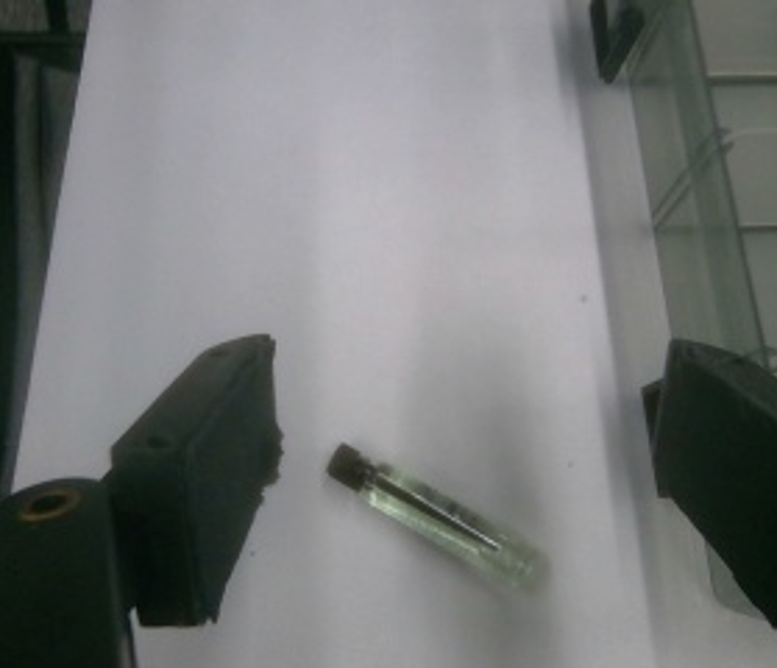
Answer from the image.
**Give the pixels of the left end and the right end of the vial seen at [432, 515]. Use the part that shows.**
[333, 456] and [537, 577]

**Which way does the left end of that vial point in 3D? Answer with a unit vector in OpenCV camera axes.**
x=-0.86, y=-0.49, z=0.14

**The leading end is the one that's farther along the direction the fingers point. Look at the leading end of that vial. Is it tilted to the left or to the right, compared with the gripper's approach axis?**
To the left

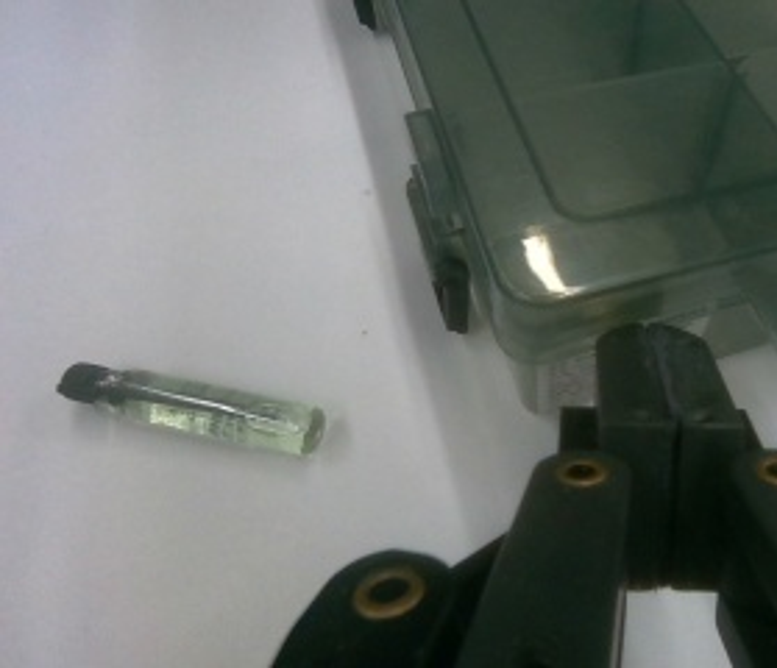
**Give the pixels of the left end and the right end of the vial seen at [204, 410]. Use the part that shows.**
[62, 376] and [322, 438]

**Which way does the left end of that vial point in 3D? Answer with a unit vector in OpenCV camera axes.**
x=-0.92, y=-0.23, z=0.30

